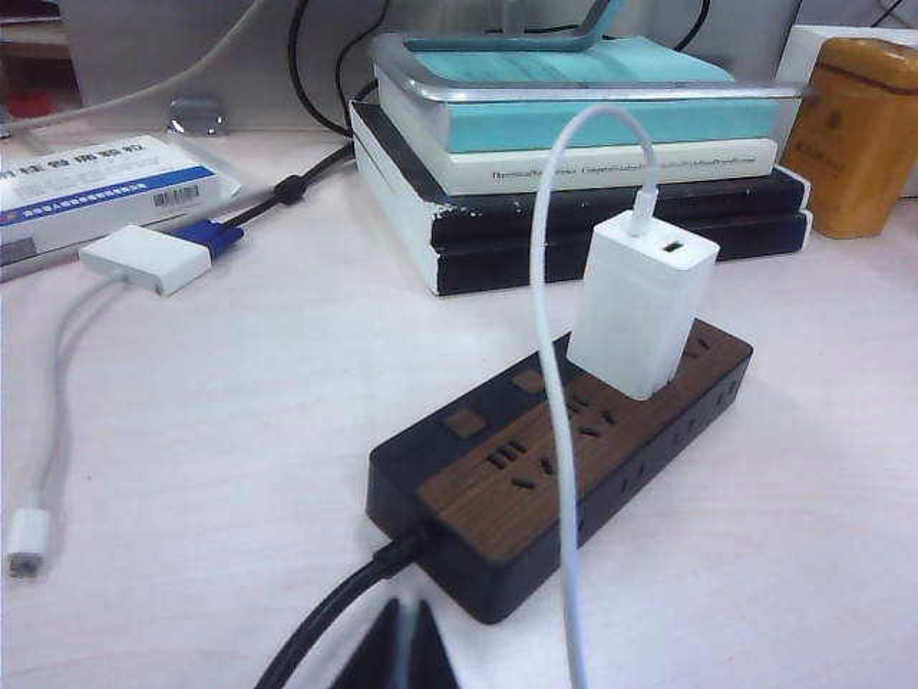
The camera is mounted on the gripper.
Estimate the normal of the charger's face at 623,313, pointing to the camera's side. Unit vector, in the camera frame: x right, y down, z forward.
[-0.72, 0.34, -0.60]

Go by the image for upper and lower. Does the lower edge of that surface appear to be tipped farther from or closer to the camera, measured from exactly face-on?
Farther from the camera.

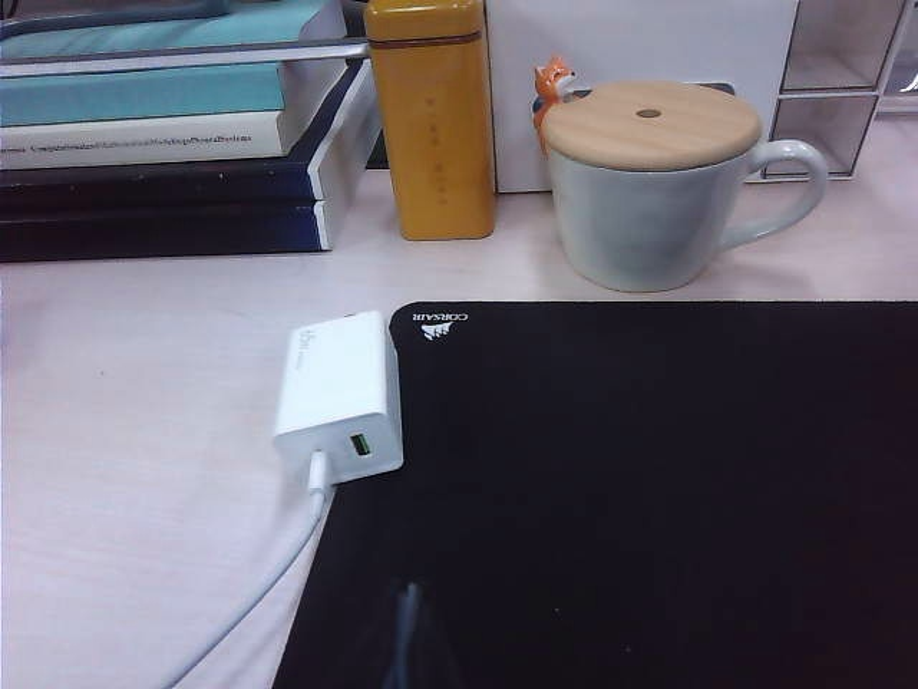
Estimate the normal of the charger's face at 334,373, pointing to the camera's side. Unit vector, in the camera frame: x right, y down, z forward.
[-0.16, -0.79, -0.60]

